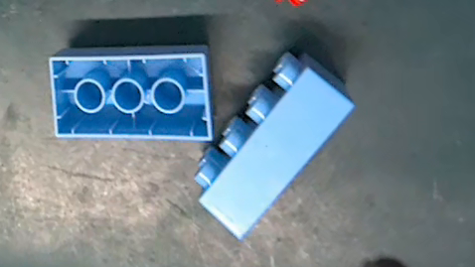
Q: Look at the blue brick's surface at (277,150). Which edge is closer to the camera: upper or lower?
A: Upper
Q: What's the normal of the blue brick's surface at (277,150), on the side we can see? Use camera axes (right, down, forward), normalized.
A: [-0.04, 0.25, -0.97]
